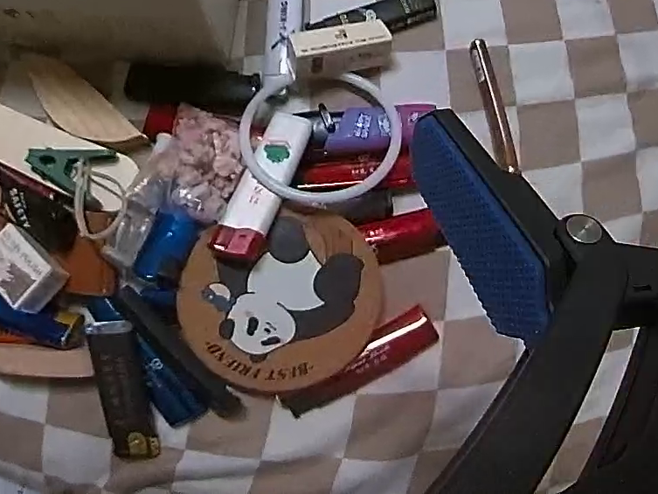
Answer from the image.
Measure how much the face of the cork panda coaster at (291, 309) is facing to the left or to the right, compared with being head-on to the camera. 0 degrees
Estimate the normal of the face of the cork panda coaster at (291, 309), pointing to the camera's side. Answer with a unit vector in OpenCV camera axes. x=0.07, y=-0.07, z=-1.00
